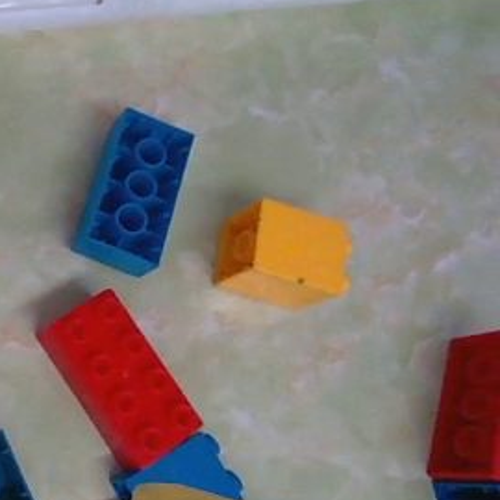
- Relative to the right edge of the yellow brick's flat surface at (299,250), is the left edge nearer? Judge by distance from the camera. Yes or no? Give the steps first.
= Normal (right, down, forward): x=0.50, y=-0.28, z=-0.82
Result: Yes
